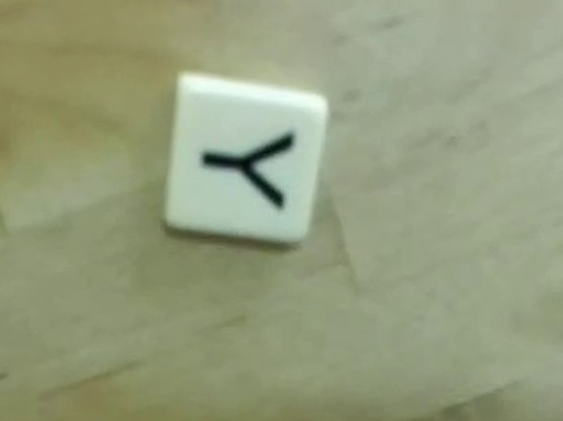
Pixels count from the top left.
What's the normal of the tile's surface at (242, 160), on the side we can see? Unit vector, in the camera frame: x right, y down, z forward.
[0.11, 0.32, -0.94]
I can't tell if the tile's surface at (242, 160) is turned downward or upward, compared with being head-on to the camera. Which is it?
down
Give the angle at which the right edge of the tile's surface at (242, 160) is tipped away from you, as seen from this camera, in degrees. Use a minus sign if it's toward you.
4
